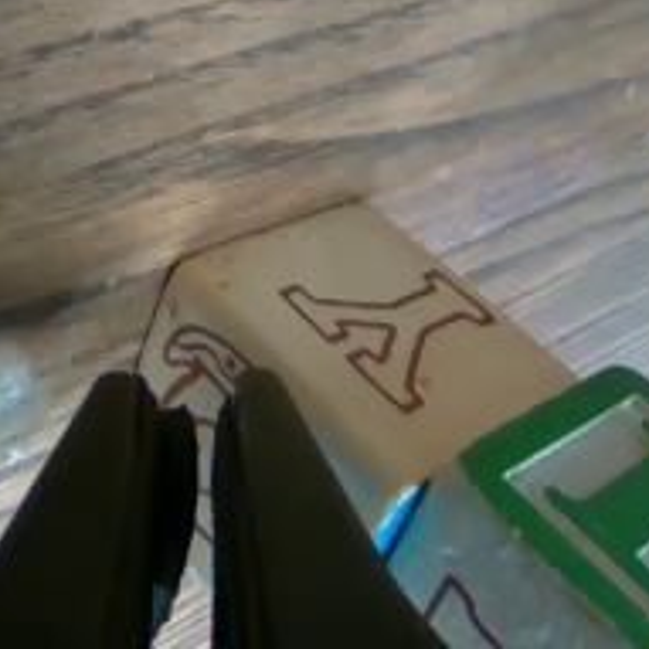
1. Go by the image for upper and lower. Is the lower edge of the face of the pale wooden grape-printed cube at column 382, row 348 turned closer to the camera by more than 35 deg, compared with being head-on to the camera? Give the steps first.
Normal (right, down, forward): [0.29, -0.73, -0.62]
Result: yes
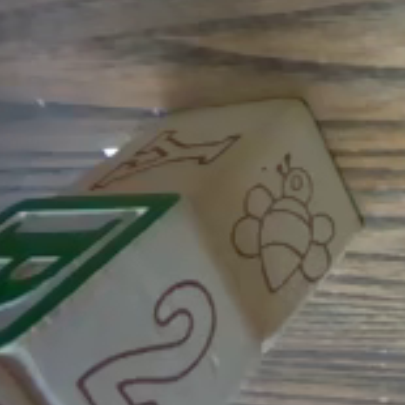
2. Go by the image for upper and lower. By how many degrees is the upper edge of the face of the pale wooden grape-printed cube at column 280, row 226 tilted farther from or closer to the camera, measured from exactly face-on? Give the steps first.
Normal (right, down, forward): [0.73, -0.07, -0.68]
Result: 6 deg farther
